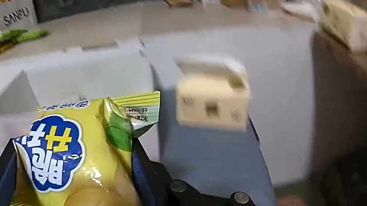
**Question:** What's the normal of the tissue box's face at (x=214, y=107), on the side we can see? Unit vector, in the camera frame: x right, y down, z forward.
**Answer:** [-0.19, 0.55, -0.81]

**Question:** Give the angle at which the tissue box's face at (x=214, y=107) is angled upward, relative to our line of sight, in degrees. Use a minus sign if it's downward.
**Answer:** -35

